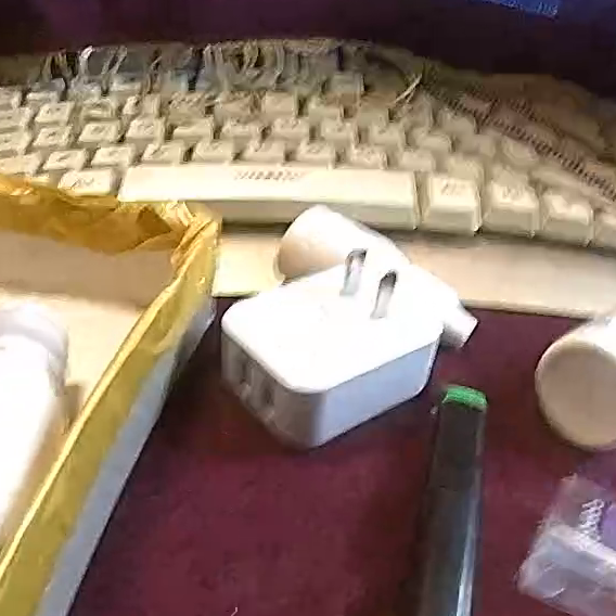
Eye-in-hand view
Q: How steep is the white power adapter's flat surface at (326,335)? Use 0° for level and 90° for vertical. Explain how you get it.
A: Normal (right, down, forward): [0.10, -0.77, -0.63]
Up: [0.08, -0.80, -0.59]
Result: 3 deg.
